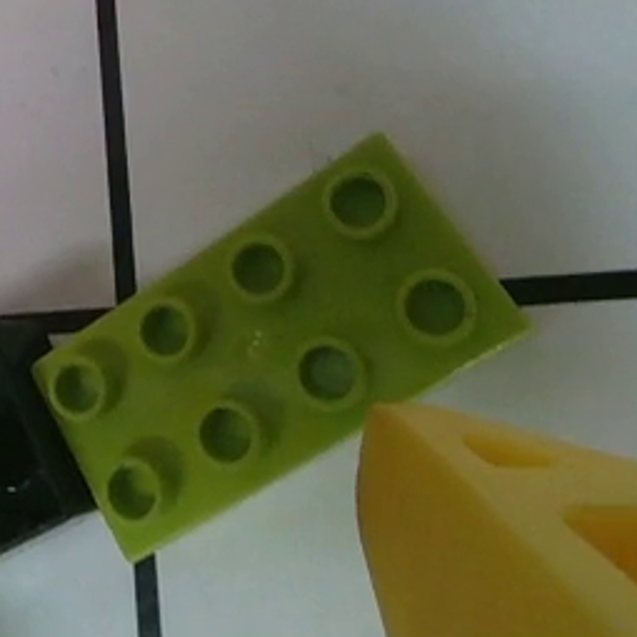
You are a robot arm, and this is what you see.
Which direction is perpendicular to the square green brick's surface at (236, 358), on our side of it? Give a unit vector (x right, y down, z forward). [-0.17, -0.02, -0.98]
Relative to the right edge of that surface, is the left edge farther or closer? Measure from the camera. farther
